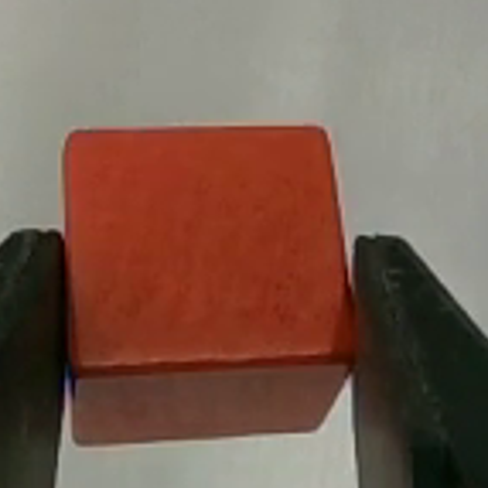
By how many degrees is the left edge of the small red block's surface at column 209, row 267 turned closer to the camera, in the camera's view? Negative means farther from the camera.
2
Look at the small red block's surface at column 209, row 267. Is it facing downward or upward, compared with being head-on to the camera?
Up.
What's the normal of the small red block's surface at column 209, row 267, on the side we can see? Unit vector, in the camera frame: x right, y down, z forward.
(0.06, -0.29, -0.96)
